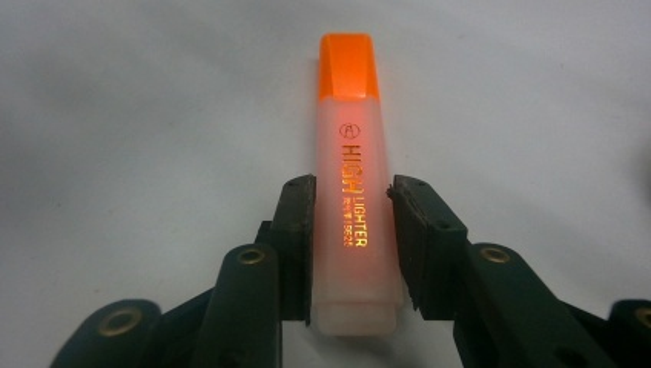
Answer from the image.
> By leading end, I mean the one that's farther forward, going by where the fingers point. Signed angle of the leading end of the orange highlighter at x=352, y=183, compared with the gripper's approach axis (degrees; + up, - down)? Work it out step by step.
Ends: upper x=347, y=32; lower x=356, y=335
Axis, lower to upper (right, down, forward): (0.02, -0.85, 0.52)
Fingers: (-0.01, -0.31, 0.95)
Result: 41
